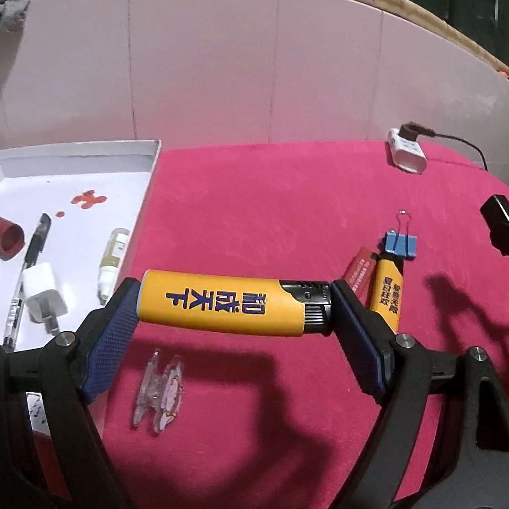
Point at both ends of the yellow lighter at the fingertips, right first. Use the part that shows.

x=331, y=311 and x=139, y=292

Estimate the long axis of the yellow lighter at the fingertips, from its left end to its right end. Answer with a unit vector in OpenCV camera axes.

(1.00, 0.09, 0.03)

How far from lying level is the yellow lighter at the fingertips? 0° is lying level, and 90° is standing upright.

0°

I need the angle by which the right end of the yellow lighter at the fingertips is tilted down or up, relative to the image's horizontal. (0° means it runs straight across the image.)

5° down

